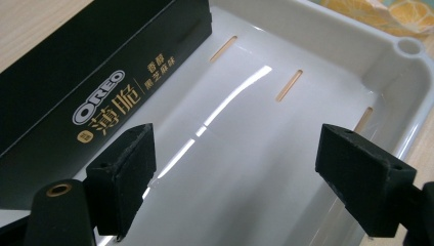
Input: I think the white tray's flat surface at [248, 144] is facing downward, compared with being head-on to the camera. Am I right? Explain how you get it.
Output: Normal (right, down, forward): x=-0.10, y=-0.39, z=-0.92
Result: No
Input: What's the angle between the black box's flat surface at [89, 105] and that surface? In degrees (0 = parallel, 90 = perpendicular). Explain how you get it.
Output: Normal (right, down, forward): x=0.77, y=0.52, z=-0.37
Other normal: x=-0.10, y=-0.39, z=-0.92
Result: 87°
